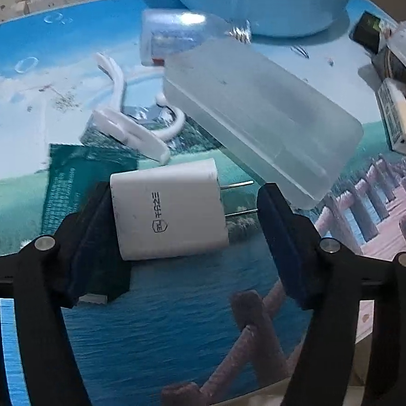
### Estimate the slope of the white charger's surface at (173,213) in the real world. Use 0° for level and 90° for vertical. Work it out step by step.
Normal (right, down, forward): (0.00, -0.21, -0.98)
Up: (0.08, -0.40, -0.91)
Result: 12 deg

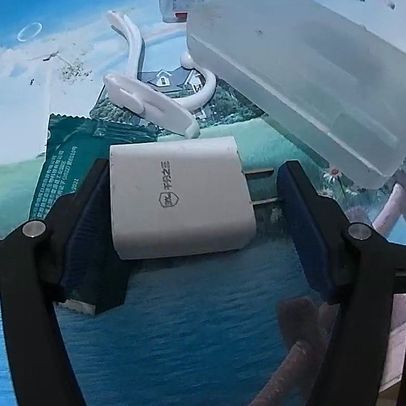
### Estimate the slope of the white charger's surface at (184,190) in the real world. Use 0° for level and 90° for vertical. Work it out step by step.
Normal (right, down, forward): (0.00, -0.35, -0.94)
Up: (-0.08, -0.35, -0.93)
Result: 5 deg

